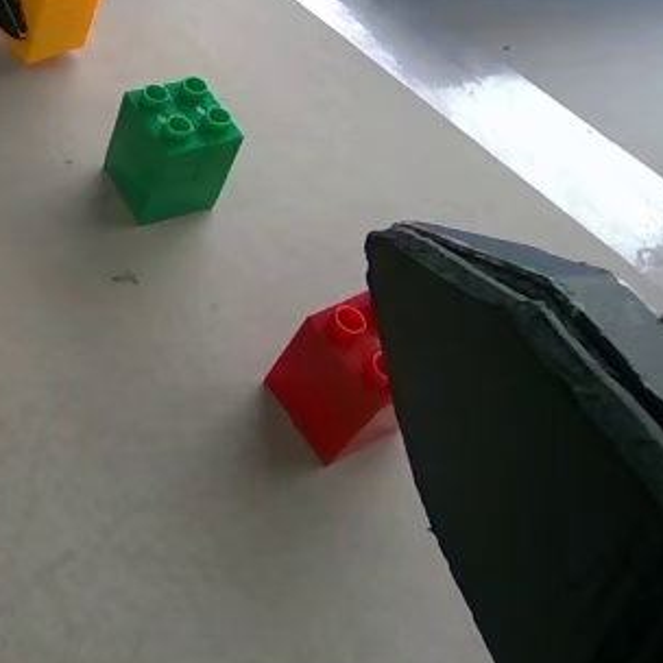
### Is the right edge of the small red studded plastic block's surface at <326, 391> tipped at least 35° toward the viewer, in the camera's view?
Yep.

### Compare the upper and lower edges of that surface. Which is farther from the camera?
The lower edge.

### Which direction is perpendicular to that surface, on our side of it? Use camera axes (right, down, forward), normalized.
x=-0.65, y=0.30, z=-0.70

